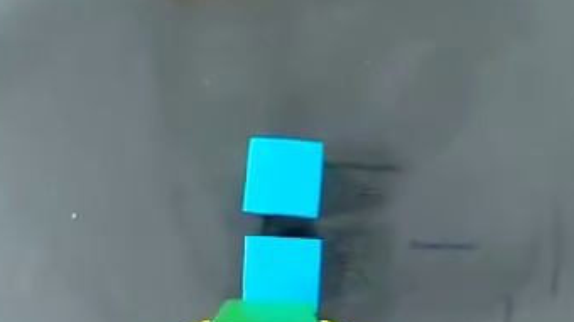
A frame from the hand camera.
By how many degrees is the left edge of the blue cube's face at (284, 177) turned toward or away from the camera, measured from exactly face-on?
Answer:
away by 4°
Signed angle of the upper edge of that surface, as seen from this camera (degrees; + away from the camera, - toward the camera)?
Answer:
8
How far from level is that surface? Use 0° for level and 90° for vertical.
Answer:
1°
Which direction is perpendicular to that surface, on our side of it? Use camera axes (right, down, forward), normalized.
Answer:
(-0.07, -0.18, -0.98)
